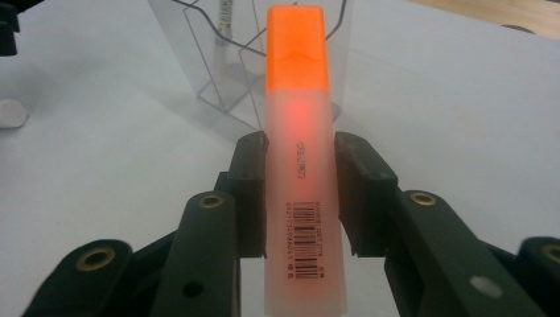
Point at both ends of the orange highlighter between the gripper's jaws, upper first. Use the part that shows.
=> 293,4 and 306,316
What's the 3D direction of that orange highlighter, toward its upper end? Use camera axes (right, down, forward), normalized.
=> [-0.02, -0.96, 0.27]
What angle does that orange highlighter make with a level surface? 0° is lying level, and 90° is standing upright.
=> 17 degrees
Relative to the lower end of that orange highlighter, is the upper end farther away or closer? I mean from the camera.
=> Farther away
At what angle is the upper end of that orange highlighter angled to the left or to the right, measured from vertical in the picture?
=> 2 degrees to the left
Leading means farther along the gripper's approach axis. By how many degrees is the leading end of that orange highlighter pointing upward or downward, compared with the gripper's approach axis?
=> 56 degrees upward
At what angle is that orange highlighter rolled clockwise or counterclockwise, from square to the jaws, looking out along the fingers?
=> 2 degrees counterclockwise
